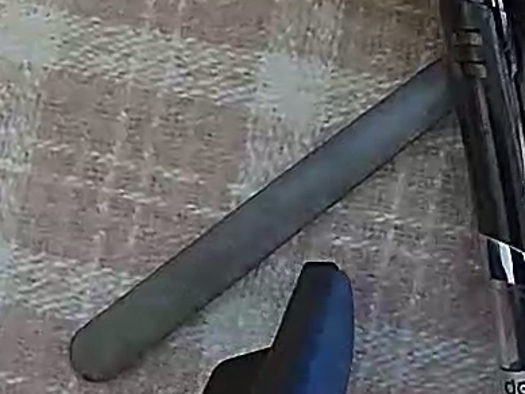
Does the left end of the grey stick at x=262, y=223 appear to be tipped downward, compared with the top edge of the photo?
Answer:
Yes
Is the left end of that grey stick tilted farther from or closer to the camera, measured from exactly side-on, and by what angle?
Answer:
2 degrees farther
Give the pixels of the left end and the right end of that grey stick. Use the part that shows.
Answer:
x=75, y=369 and x=452, y=77
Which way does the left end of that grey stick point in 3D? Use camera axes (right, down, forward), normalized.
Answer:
x=-0.79, y=0.61, z=0.02
